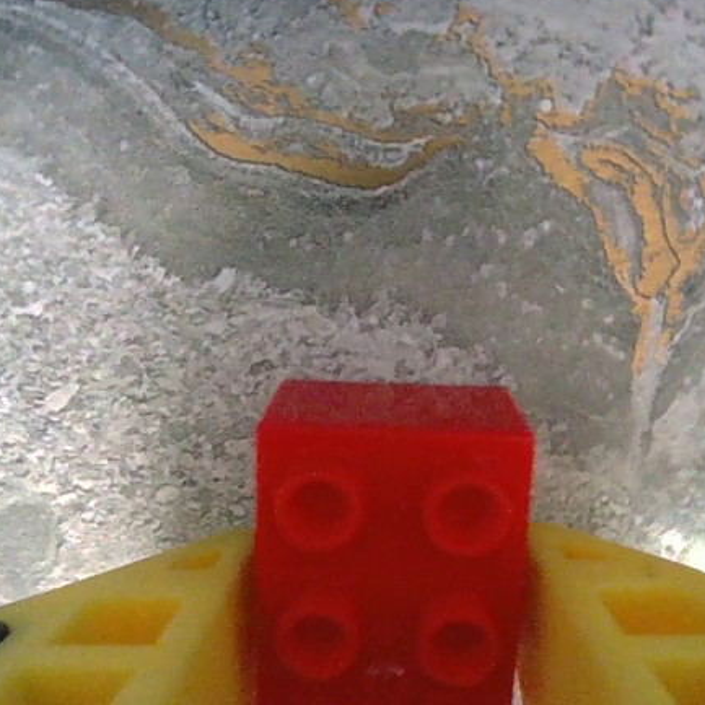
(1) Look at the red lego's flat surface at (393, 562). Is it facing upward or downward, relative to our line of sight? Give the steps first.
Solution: Normal (right, down, forward): (-0.05, 0.20, -0.98)
Result: downward
